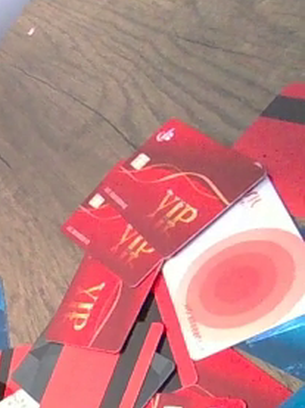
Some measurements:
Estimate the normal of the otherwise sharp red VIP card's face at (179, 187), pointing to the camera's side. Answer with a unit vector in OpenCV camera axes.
x=-0.56, y=-0.55, z=-0.63
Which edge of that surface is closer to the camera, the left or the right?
the right edge
